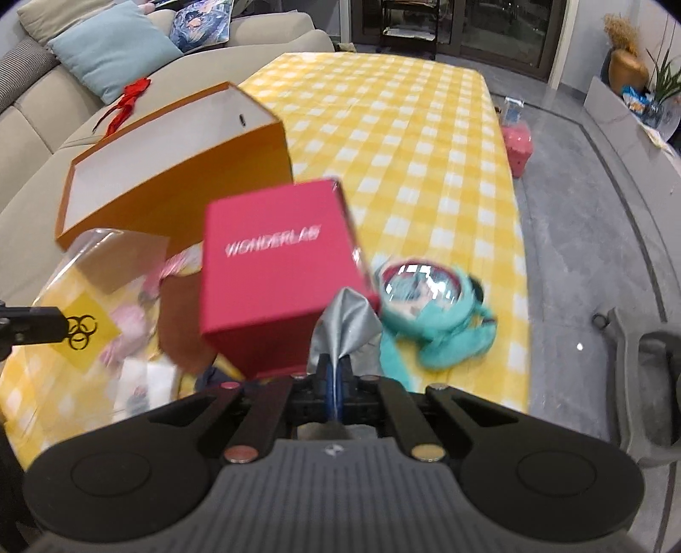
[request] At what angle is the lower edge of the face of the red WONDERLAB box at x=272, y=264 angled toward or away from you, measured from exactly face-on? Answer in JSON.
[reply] {"direction": "toward", "degrees": 36}
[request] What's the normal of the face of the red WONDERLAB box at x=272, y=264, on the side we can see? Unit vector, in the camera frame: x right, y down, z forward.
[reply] x=-0.03, y=-0.54, z=-0.84
